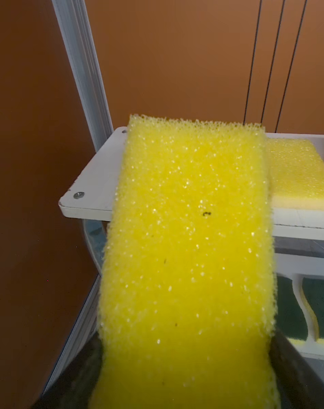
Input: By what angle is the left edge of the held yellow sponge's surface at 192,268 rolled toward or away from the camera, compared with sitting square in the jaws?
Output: 3 degrees toward
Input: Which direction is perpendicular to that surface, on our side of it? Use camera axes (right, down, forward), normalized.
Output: [-0.05, -0.37, -0.93]
